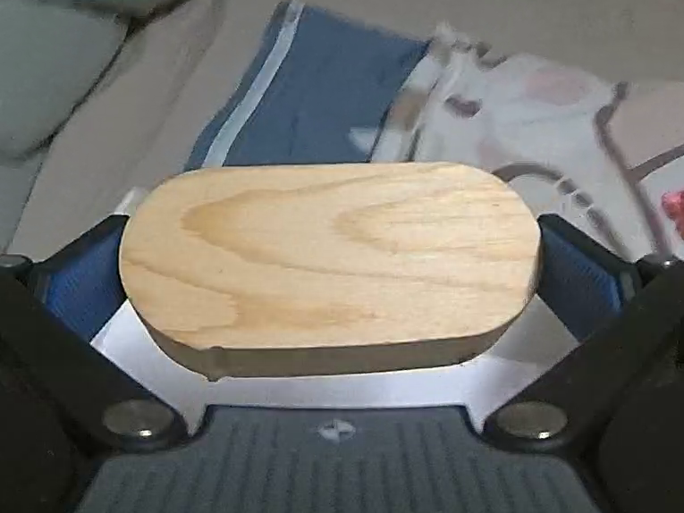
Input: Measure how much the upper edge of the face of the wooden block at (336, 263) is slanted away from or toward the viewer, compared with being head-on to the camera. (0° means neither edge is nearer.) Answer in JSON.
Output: {"direction": "away", "degrees": 32}
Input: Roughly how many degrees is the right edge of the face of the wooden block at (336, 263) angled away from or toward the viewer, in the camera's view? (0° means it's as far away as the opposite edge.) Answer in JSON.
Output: {"direction": "away", "degrees": 3}
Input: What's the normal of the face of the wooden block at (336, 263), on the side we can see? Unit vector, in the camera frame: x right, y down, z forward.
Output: x=0.04, y=-0.54, z=-0.84
